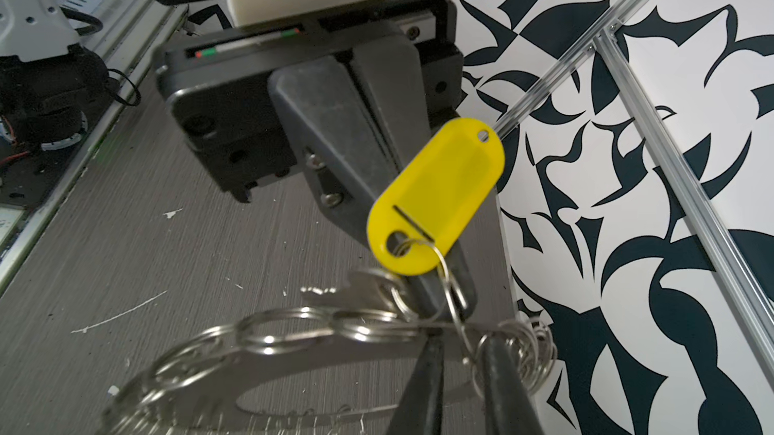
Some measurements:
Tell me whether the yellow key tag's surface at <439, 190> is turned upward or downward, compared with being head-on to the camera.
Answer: up
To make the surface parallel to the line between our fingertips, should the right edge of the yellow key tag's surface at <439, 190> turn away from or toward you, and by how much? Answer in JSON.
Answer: {"turn": "toward", "degrees": 19}
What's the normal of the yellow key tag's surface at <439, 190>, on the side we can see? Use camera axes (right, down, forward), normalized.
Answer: x=0.12, y=-0.17, z=-0.98
